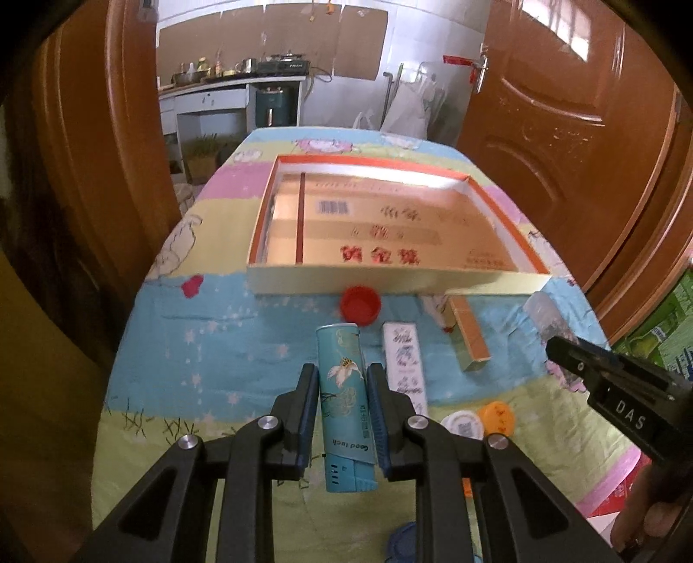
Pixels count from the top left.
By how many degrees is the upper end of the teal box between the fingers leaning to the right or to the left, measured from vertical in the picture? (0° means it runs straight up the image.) Left by 6 degrees.
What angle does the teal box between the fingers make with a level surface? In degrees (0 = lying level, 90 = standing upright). 4 degrees.
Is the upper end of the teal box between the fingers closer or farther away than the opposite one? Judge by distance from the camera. Farther away.
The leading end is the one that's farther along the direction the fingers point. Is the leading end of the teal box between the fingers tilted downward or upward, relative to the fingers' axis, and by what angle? Up by 41 degrees.
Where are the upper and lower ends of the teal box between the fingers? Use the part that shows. (337, 324) and (353, 492)
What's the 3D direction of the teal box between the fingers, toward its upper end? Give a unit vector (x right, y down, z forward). (-0.10, -0.78, 0.62)
